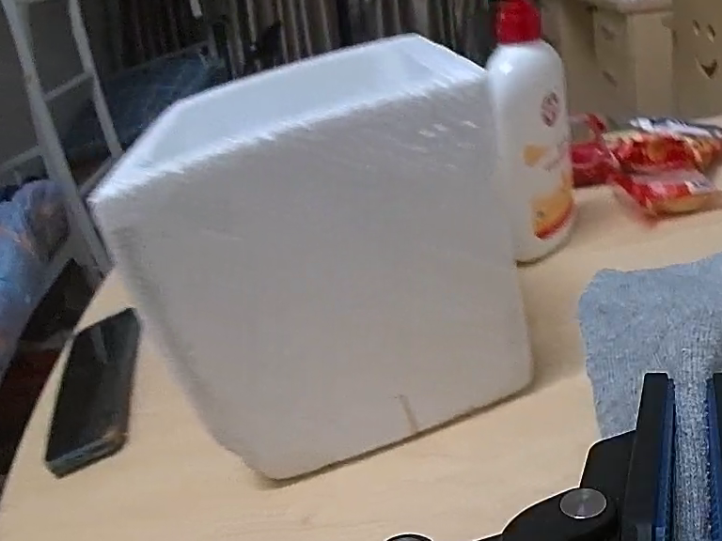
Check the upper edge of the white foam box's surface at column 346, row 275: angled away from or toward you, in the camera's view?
toward
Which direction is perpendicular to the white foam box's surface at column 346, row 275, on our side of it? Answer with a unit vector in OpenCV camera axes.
(0.13, 0.45, -0.88)
